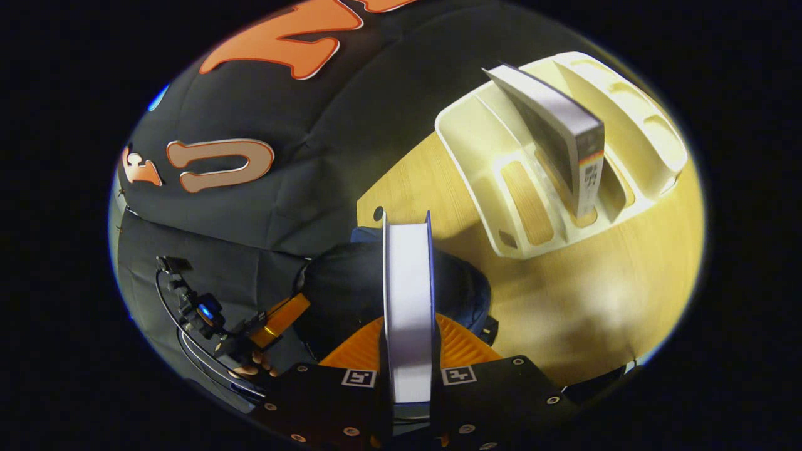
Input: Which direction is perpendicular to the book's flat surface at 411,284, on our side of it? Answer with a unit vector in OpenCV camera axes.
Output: [-0.02, -0.38, -0.93]
